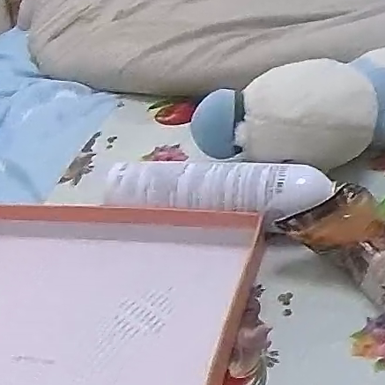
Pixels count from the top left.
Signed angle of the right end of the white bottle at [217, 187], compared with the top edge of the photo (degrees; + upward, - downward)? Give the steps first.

Ends: right [335, 195]; left [102, 182]
Result: -3

